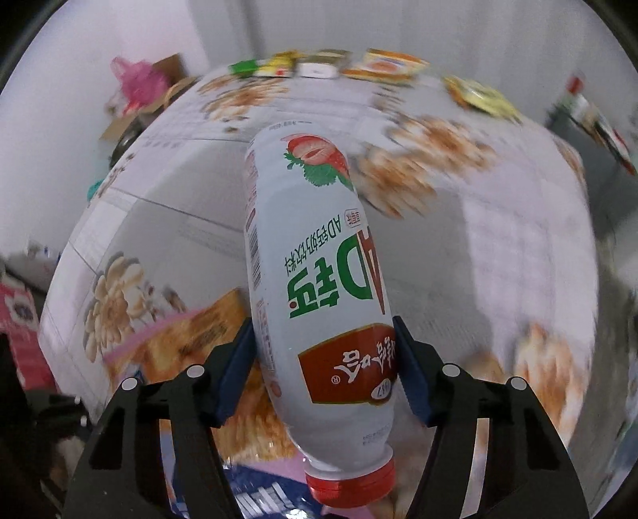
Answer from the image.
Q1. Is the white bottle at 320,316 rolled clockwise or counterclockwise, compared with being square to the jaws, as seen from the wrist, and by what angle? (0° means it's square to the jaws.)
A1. 10° counterclockwise

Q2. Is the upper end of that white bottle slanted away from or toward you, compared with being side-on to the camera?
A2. Away from me

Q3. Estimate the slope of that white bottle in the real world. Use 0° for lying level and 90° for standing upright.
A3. 9°

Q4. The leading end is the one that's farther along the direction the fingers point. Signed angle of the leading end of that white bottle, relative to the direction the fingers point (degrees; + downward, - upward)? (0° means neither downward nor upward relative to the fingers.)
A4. -57

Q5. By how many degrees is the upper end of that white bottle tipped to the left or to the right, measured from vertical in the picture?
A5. 9° to the left

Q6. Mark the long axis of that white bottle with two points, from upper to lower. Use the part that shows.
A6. 293,120 and 352,507

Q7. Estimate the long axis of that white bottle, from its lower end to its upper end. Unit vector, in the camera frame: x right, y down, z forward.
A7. [-0.14, -0.94, 0.32]

